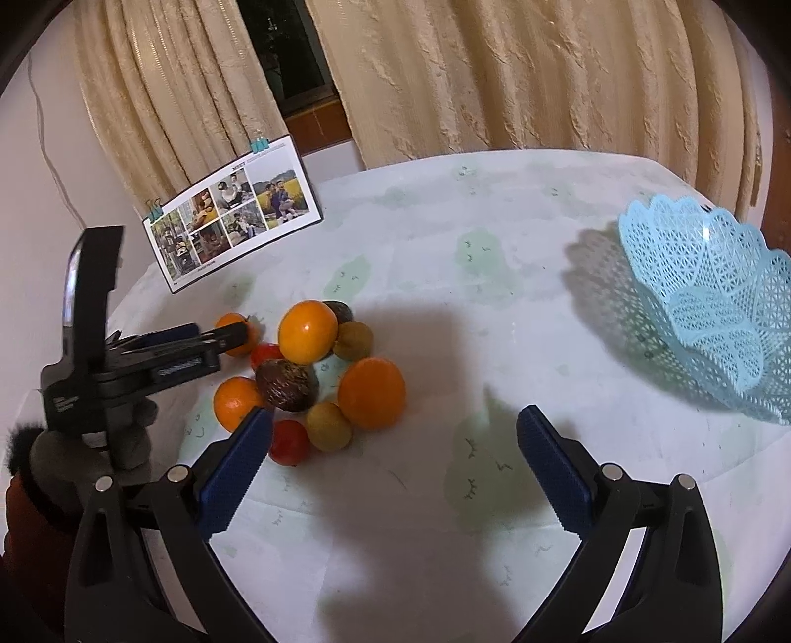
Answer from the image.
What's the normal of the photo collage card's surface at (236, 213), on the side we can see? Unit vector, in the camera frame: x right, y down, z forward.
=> (0.14, 0.39, -0.91)
